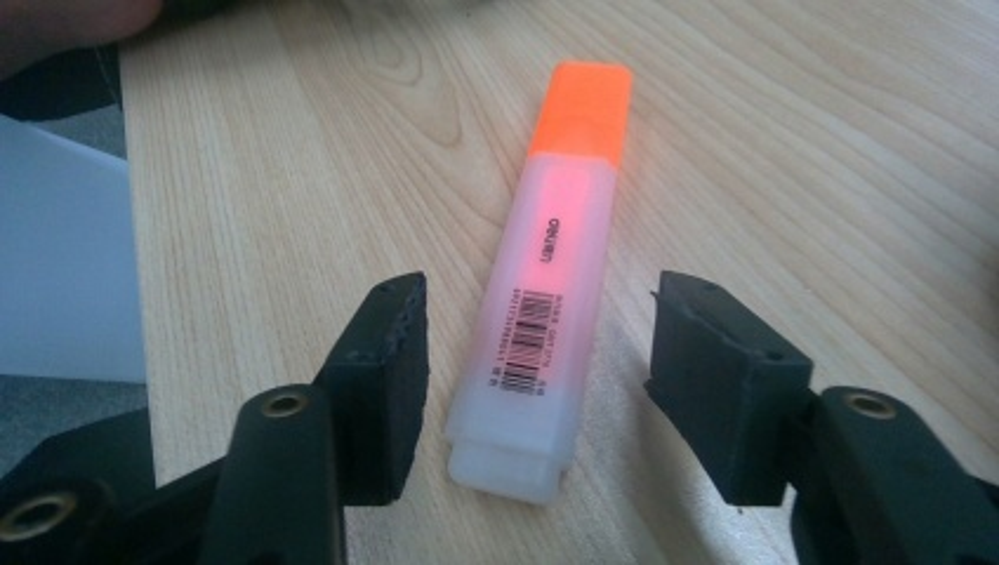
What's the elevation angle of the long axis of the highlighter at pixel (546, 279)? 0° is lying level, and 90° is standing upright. 2 degrees.
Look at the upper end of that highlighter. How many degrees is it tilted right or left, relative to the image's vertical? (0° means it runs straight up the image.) Right by 13 degrees.
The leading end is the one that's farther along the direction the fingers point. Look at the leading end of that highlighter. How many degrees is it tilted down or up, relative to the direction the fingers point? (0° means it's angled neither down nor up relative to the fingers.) Up by 43 degrees.
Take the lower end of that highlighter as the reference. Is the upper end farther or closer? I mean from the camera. Farther.
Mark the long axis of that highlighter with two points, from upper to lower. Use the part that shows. (595, 61) and (497, 493)
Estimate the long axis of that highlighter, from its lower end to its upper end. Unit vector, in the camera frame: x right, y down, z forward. x=0.23, y=-0.85, z=0.48
